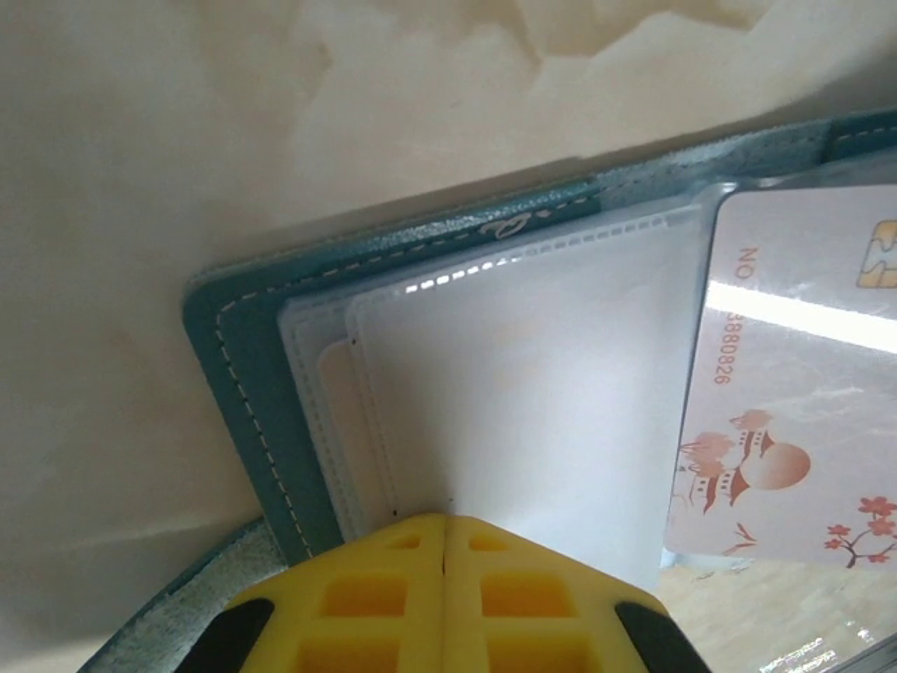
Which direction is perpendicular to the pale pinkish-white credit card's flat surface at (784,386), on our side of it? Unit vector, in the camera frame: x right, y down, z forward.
x=-0.04, y=0.48, z=-0.88
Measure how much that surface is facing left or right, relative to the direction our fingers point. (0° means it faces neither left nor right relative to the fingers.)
3° left
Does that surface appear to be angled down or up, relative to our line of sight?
down
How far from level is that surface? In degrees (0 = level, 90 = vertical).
24°
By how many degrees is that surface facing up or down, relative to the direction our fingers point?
3° down
